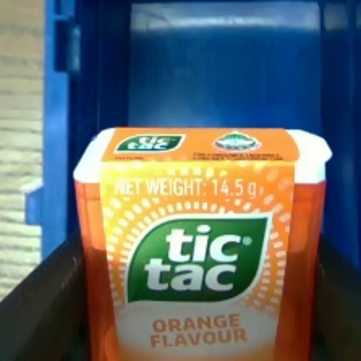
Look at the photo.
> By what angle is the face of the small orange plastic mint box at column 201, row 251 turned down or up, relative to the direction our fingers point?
up by 13°
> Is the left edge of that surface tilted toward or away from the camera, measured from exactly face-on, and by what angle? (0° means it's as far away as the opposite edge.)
away by 1°
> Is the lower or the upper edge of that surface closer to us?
upper
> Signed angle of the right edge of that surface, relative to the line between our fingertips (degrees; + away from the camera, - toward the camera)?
2
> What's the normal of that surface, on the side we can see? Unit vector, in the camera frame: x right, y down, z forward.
(-0.05, 0.43, -0.90)
